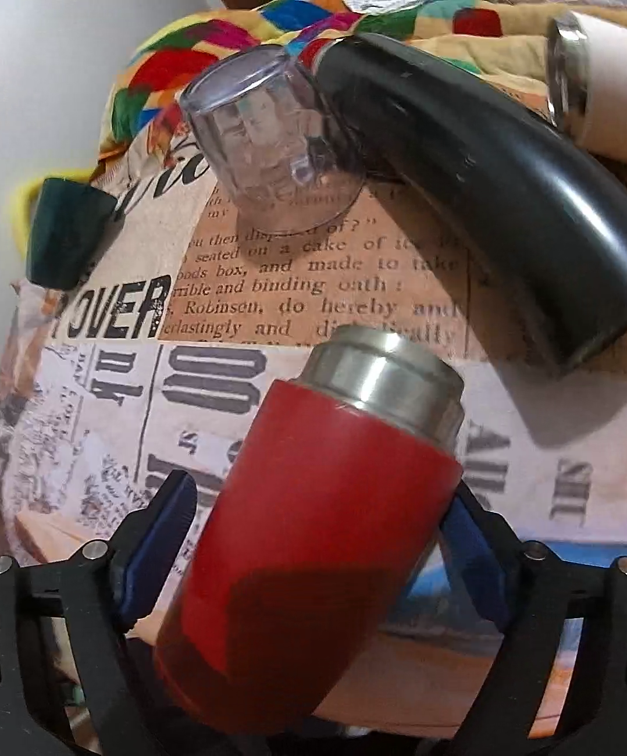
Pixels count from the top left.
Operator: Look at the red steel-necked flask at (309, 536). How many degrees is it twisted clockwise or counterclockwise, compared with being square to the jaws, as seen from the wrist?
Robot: Clockwise by 27 deg
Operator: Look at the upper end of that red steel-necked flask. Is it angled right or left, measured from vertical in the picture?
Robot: Right
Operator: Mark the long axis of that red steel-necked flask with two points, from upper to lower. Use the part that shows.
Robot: (403, 336) and (201, 721)
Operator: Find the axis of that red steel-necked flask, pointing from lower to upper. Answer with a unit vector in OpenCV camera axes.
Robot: [0.43, -0.89, 0.12]
